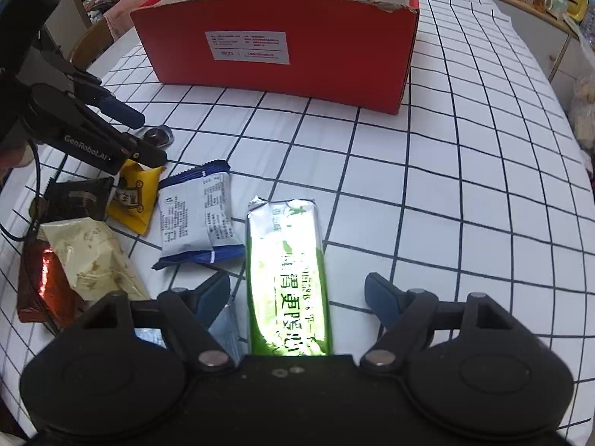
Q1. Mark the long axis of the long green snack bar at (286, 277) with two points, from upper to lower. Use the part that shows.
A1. (282, 195) and (290, 359)

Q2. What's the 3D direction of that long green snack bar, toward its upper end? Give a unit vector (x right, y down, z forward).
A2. [-0.06, -0.89, 0.46]

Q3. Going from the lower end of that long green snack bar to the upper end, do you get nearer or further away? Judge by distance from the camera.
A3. further away

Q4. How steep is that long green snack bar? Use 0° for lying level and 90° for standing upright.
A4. 1 degree

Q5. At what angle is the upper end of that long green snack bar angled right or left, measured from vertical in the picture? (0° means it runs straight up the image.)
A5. left by 3 degrees

